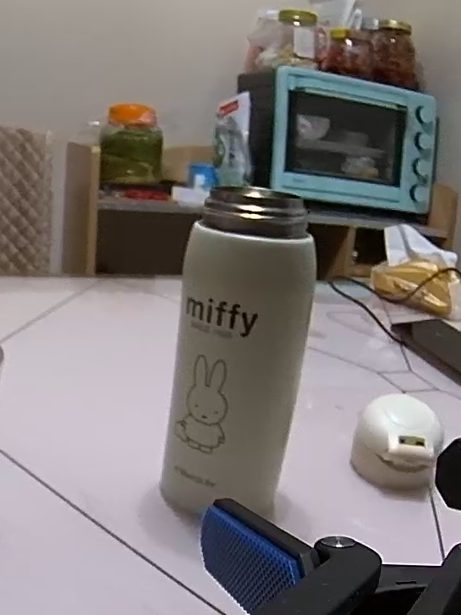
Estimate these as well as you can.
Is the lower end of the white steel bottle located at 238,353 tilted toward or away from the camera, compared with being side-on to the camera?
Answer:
away
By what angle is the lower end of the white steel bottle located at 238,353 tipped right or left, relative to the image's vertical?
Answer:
left by 7 deg
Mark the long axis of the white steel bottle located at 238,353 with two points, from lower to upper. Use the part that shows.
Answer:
211,518 and 254,187
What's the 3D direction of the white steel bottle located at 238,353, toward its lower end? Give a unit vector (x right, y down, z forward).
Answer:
x=-0.11, y=0.97, z=0.23
